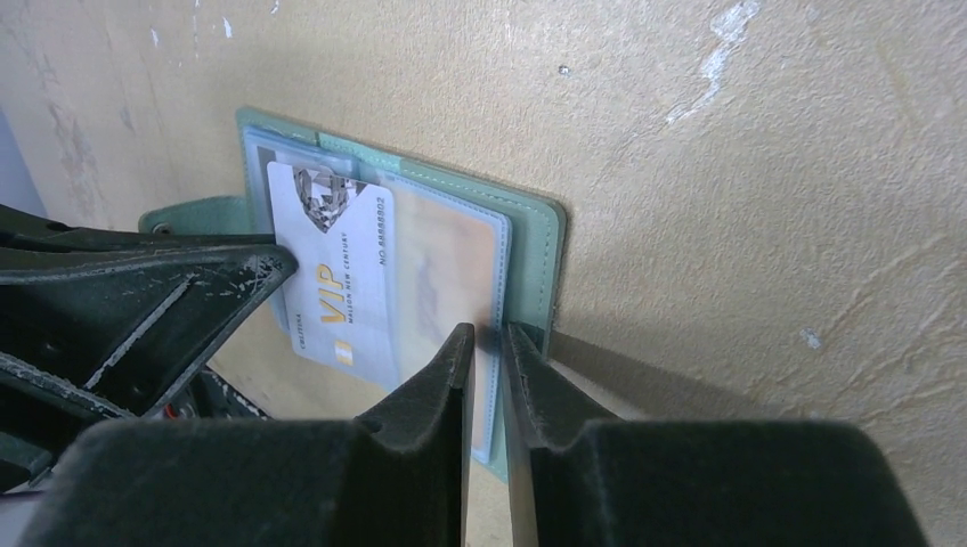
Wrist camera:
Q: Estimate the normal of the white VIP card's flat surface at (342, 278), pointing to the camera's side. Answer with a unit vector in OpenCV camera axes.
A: [-0.48, 0.39, -0.78]
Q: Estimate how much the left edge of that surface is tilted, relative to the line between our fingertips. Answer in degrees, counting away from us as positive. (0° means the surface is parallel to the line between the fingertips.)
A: 28
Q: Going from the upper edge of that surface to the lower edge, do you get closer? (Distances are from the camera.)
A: Nope.
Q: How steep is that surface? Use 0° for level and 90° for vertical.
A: 10 degrees.
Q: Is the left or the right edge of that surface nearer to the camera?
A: Right.
